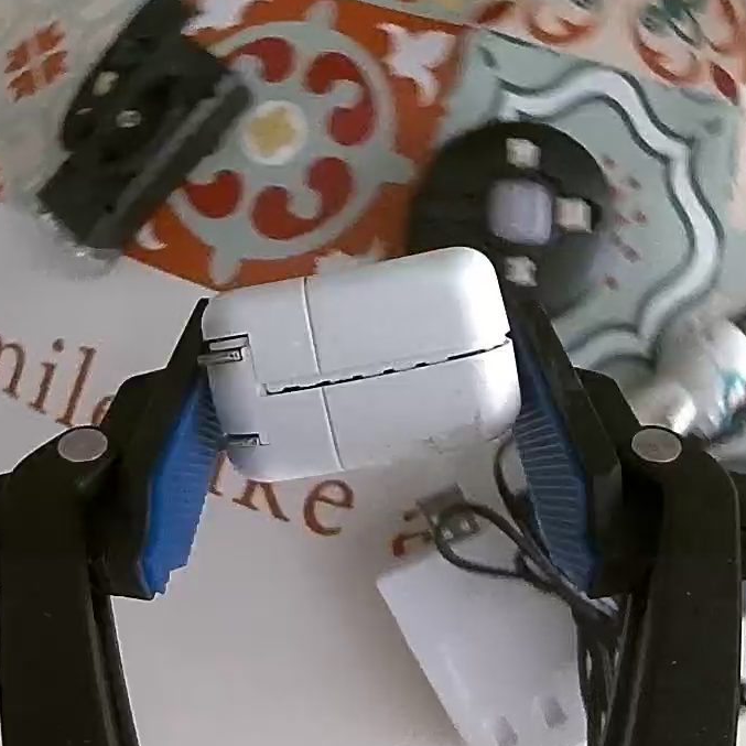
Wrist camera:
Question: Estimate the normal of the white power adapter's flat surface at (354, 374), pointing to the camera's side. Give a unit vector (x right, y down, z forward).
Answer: x=-0.07, y=0.10, z=-0.99

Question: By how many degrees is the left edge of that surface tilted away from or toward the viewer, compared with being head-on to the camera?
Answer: 6 degrees away from the viewer.

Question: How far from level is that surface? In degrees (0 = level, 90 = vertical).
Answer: 6 degrees.

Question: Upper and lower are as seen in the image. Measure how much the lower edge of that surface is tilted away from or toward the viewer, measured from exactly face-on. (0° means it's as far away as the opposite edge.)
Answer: 6 degrees away from the viewer.

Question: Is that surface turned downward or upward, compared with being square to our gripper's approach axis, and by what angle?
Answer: 29 degrees upward.

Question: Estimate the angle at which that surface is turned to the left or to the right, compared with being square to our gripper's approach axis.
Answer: 6 degrees to the left.

